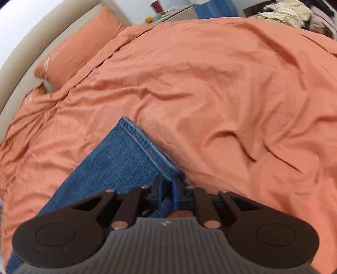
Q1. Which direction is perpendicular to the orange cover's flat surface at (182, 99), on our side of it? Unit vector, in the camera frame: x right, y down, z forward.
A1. x=-0.45, y=-0.51, z=-0.73

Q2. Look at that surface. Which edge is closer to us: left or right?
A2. right

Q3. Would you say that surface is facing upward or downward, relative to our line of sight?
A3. up

